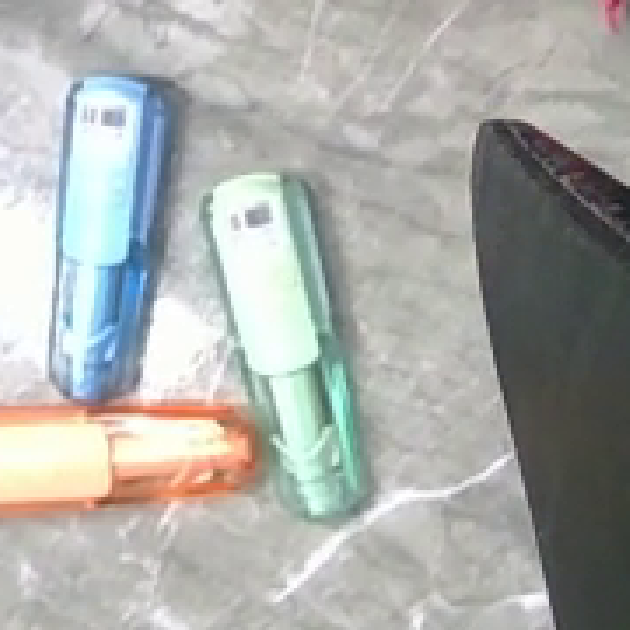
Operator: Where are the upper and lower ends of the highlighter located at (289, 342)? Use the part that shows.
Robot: (251, 174) and (330, 519)
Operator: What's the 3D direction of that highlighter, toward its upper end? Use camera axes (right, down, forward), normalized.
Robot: x=-0.22, y=-0.97, z=-0.10
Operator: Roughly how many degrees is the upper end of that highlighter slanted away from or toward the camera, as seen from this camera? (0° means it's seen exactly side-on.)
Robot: toward the camera by 7°
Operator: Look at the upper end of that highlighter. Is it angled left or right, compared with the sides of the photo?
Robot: left
